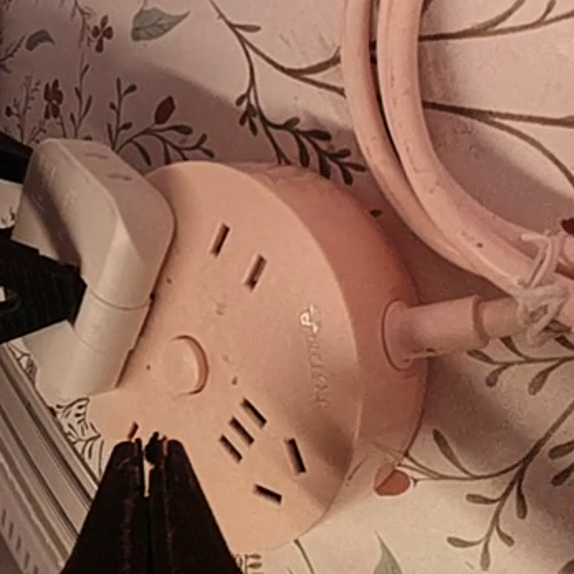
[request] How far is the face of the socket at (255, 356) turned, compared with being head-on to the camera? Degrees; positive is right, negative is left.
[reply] -42
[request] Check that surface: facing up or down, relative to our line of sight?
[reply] down
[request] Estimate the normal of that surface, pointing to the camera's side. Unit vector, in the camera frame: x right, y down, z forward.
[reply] [-0.62, 0.09, -0.78]
